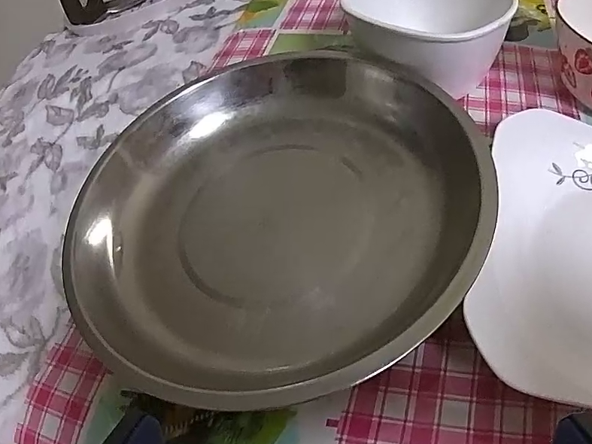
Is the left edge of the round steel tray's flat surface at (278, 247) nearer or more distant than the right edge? More distant.
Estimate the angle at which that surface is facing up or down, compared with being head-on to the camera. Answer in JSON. {"direction": "up", "degrees": 35}
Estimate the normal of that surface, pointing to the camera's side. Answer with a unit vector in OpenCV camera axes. [-0.20, -0.60, -0.78]
